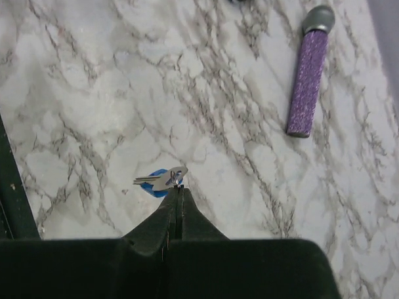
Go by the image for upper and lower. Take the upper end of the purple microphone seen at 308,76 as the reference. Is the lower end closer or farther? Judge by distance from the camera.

closer

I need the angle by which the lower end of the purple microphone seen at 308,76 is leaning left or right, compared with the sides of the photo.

11 degrees left

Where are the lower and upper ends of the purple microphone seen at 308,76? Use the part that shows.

296,137 and 322,5

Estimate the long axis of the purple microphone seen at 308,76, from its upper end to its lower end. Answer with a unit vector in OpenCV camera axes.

[-0.23, 0.96, -0.16]

